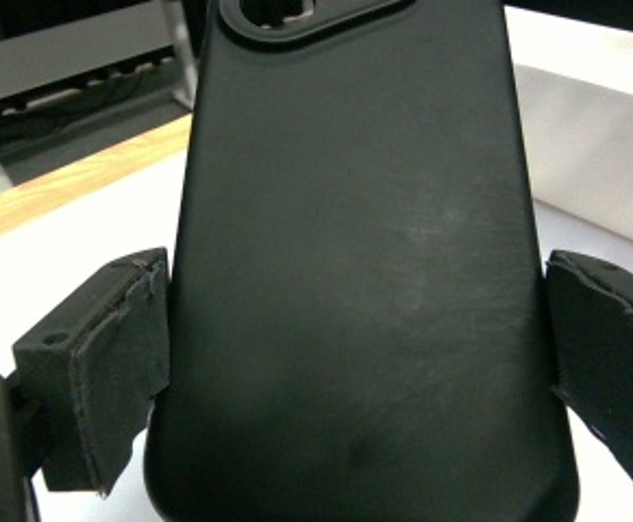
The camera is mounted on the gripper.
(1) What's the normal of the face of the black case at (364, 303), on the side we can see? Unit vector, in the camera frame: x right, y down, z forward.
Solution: [-0.02, -0.31, -0.95]
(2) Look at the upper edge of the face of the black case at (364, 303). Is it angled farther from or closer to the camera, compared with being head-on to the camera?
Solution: farther
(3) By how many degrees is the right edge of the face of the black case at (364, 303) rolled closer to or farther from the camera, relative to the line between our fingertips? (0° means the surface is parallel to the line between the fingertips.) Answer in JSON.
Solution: {"direction": "closer", "degrees": 2}
